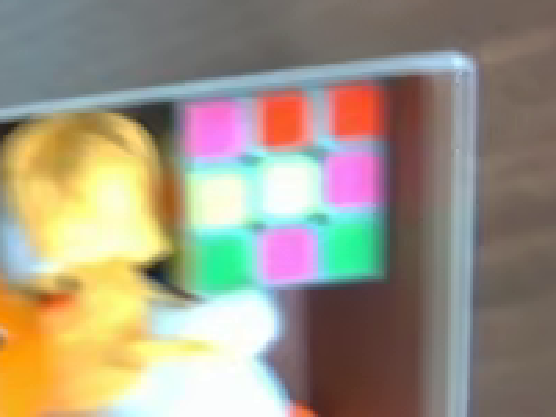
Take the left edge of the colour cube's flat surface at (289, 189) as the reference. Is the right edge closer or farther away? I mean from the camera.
farther away
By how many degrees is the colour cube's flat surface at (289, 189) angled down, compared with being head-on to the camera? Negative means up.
4
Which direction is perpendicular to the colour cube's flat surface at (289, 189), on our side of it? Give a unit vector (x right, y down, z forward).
(0.36, 0.09, -0.93)
